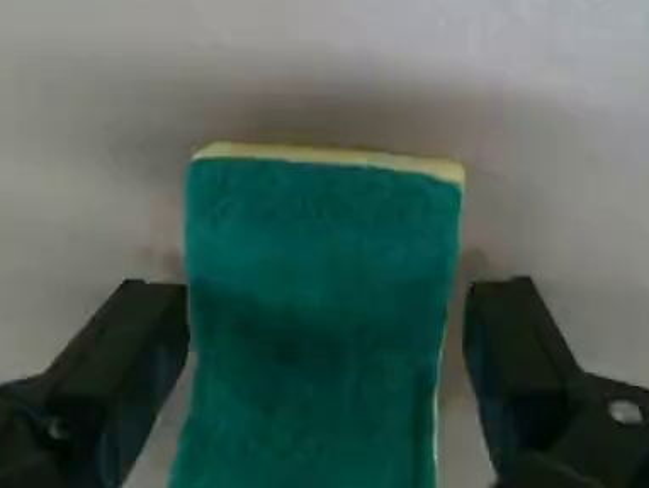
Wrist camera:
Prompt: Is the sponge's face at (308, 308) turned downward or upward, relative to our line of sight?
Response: Downward

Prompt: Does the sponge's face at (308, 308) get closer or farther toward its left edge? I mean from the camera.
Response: Farther

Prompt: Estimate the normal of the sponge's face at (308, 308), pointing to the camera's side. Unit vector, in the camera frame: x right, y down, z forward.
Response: x=-0.11, y=0.26, z=-0.96

